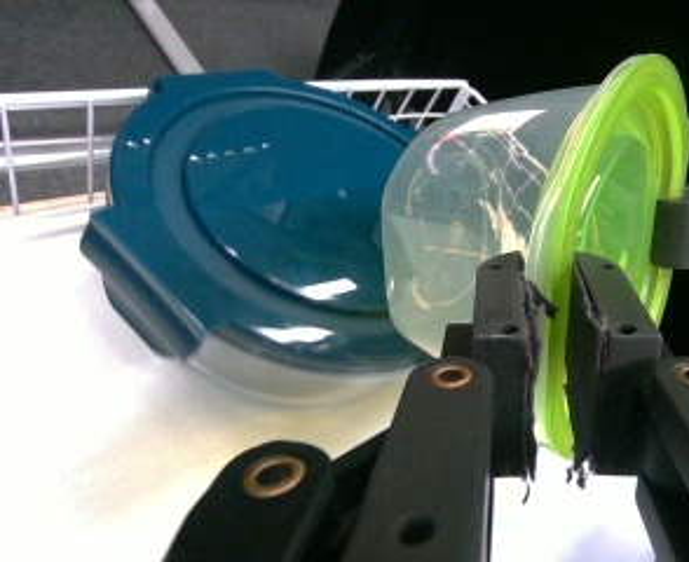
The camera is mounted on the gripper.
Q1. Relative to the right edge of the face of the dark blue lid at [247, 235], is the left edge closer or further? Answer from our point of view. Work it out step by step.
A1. Normal (right, down, forward): [0.33, -0.59, -0.74]
Result: Closer.

